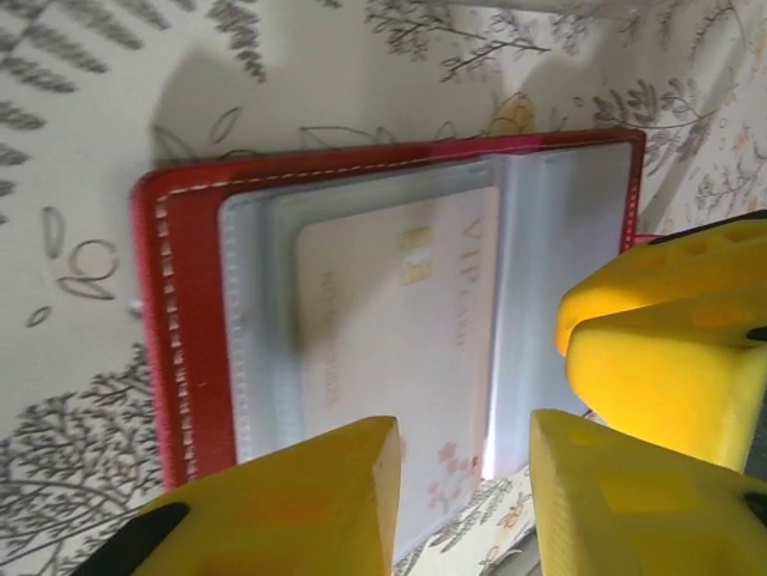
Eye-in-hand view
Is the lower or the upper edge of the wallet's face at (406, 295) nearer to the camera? The upper edge.
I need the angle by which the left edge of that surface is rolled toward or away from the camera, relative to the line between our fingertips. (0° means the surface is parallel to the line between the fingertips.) 47° toward the camera.
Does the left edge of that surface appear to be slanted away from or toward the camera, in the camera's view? Toward the camera.
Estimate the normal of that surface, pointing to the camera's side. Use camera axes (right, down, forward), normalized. (0.64, 0.28, -0.71)
